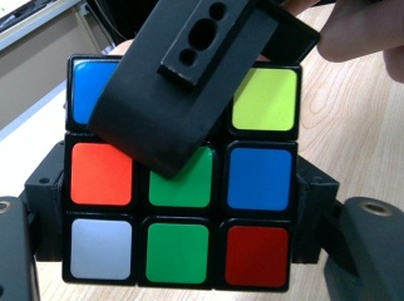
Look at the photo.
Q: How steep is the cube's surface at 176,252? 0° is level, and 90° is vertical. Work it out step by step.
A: Normal (right, down, forward): (0.17, 0.11, -0.98)
Up: (-0.25, -0.73, -0.64)
Result: 60 deg
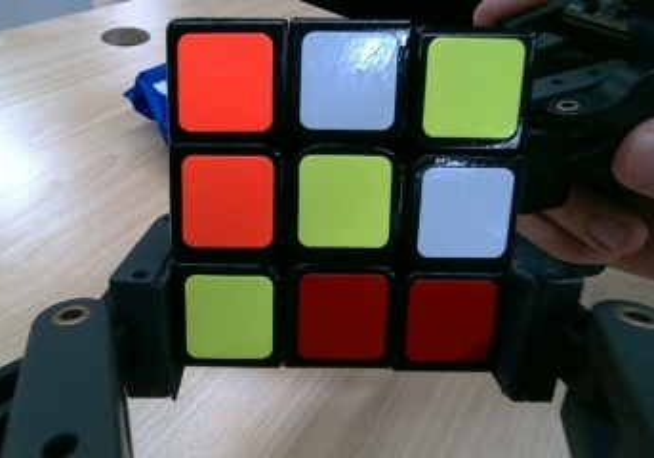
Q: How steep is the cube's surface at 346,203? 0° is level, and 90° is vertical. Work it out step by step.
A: Normal (right, down, forward): (0.08, 0.24, -0.97)
Up: (0.18, -0.69, -0.70)
Result: 58 deg
